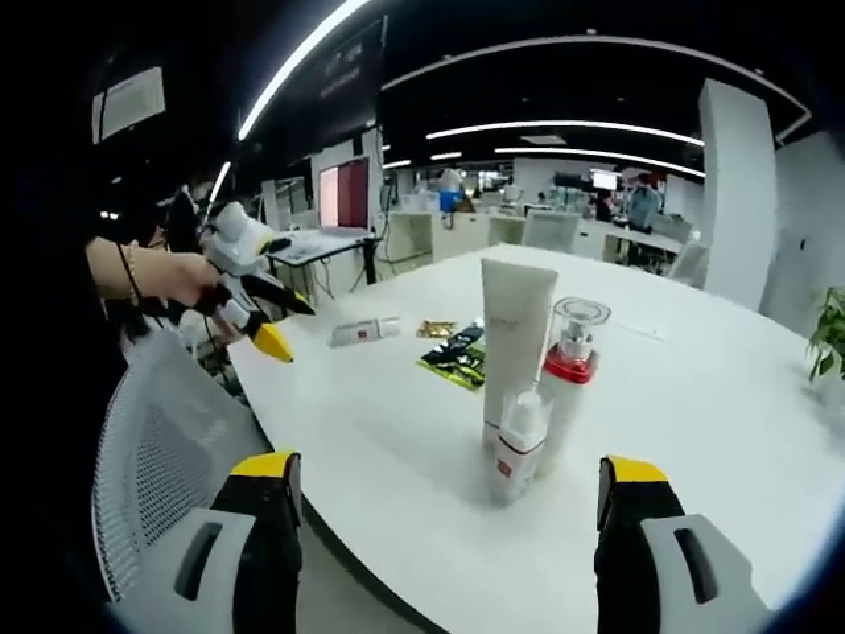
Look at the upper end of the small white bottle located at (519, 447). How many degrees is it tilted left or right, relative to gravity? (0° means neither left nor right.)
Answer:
0 degrees
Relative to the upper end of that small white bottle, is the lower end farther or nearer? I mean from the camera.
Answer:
farther
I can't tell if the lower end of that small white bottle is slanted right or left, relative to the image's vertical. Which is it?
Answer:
left
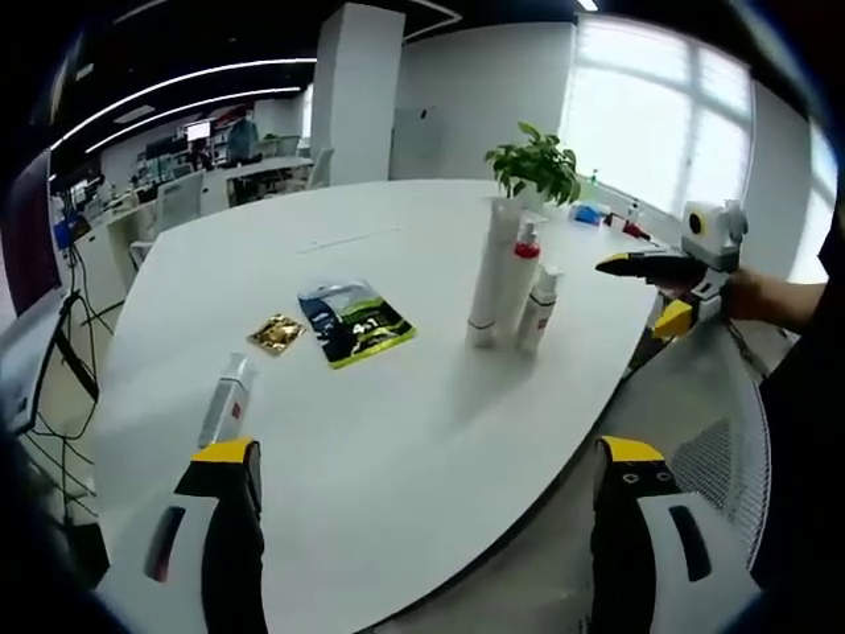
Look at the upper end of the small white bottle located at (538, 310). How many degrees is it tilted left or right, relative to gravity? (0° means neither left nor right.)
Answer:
left by 1 degree
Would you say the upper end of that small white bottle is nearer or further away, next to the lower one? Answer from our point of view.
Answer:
nearer
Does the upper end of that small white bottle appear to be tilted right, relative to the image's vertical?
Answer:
yes
